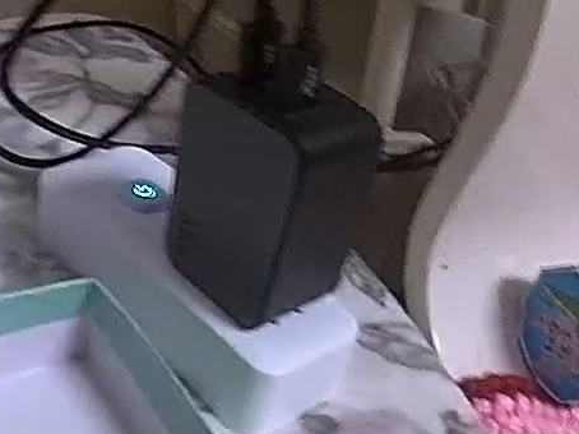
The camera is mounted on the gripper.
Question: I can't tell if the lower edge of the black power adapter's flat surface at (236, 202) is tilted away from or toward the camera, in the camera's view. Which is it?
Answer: Away from the camera.

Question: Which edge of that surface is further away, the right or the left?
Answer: The left edge.

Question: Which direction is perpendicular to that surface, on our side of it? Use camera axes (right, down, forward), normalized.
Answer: [-0.63, 0.29, -0.72]

